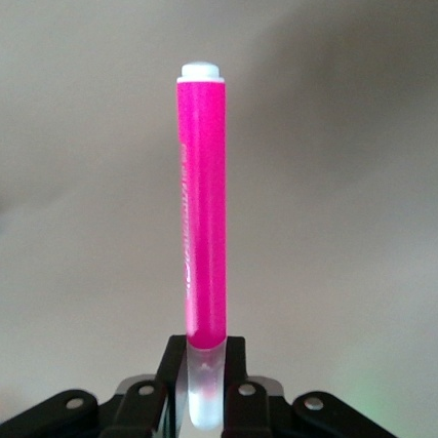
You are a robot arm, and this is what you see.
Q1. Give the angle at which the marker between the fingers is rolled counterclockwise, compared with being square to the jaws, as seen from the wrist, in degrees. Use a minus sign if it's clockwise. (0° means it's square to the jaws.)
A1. -2

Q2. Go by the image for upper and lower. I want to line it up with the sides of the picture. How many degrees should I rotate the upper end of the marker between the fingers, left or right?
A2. 0 degrees

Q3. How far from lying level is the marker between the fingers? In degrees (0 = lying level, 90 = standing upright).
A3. 19 degrees

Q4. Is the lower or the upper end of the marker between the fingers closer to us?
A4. Upper

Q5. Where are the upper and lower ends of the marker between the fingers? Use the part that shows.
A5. x=203, y=63 and x=206, y=428

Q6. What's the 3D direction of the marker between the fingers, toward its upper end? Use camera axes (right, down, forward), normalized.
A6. [0.01, -0.94, -0.35]

